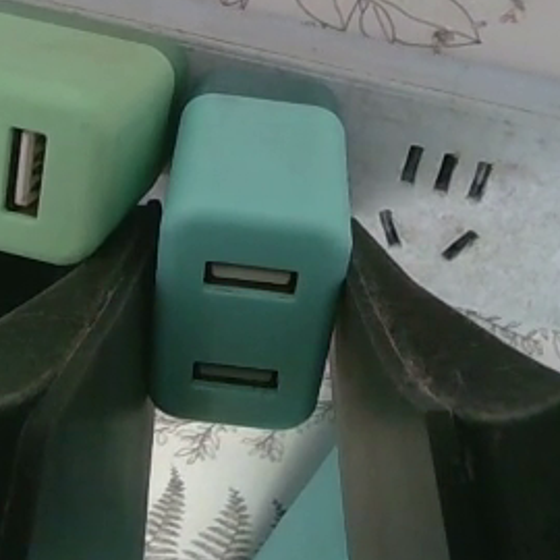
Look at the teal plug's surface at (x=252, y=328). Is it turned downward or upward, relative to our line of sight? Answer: down
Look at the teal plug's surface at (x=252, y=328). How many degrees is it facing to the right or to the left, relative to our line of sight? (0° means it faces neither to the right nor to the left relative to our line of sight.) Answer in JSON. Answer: {"direction": "left", "degrees": 2}
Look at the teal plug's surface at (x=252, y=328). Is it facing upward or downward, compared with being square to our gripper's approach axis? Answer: up
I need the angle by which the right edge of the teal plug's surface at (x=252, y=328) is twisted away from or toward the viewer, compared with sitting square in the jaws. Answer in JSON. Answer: {"direction": "toward", "degrees": 1}
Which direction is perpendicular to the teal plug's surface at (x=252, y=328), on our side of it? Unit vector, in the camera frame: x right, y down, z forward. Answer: x=0.00, y=0.56, z=-0.83
